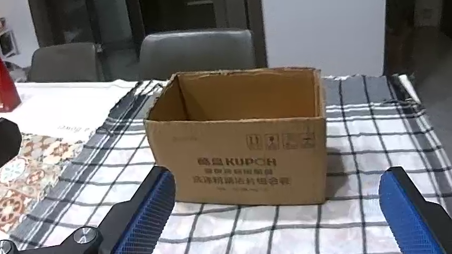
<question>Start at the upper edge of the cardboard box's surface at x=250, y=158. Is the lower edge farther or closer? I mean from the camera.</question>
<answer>Farther.</answer>
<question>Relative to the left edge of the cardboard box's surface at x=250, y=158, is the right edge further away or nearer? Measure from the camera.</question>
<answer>Nearer.</answer>
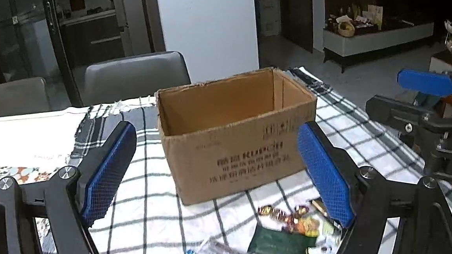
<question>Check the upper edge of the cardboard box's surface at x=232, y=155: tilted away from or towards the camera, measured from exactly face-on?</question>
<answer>Towards.</answer>
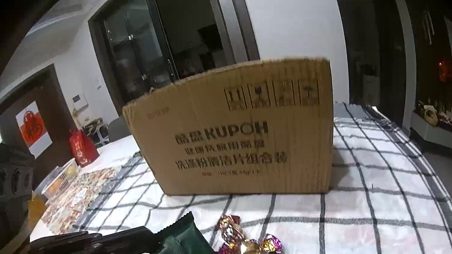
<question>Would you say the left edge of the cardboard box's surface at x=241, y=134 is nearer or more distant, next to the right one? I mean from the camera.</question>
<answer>More distant.</answer>
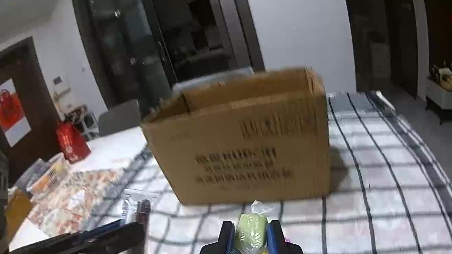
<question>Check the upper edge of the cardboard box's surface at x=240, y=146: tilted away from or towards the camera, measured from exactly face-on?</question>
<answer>Towards.</answer>
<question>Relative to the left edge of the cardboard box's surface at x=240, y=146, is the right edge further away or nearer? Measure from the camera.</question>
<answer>Nearer.</answer>
